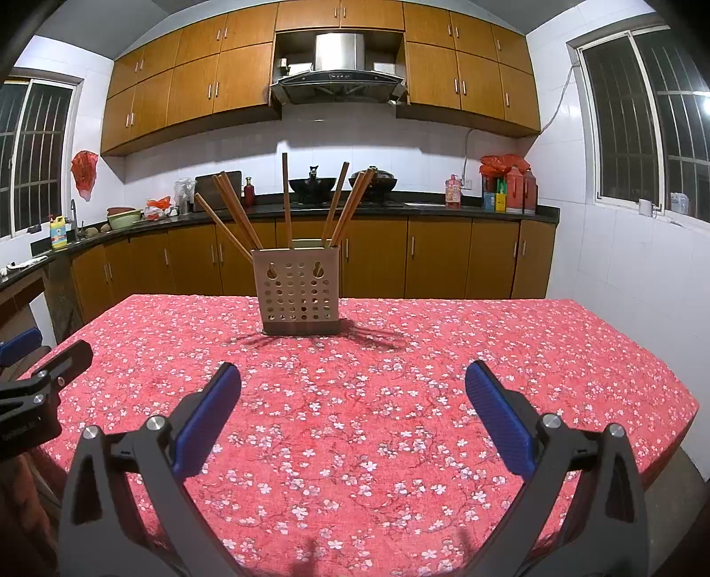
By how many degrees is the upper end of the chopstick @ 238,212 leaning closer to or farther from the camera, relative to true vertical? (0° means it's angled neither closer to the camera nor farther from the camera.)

closer by 7 deg

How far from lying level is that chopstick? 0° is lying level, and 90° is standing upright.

63 deg

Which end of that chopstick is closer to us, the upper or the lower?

upper

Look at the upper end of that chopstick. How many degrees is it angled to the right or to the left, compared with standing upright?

left by 27 deg

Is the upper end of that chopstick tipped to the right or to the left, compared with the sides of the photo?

left

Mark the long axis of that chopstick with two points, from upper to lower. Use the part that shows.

216,173 and 260,250

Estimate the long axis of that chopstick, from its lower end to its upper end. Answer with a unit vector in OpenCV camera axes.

[-0.35, -0.75, -0.56]

